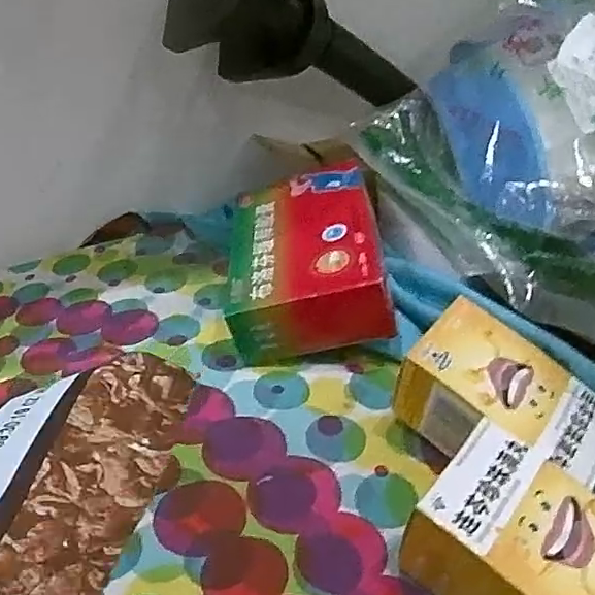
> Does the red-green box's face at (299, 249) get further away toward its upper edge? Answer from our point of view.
yes
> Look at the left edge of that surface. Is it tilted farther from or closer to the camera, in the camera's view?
farther from the camera
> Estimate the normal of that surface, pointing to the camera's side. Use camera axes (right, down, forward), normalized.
(-0.31, -0.76, -0.58)
